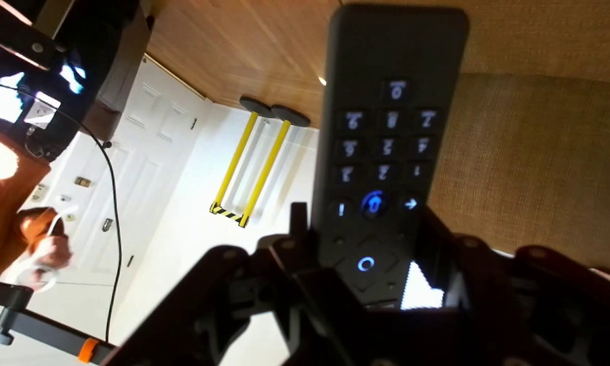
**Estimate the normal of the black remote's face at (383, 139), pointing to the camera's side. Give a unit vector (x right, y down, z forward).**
[0.22, 0.39, -0.89]

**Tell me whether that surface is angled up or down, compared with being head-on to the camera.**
Down

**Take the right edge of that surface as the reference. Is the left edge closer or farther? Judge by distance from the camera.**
Closer

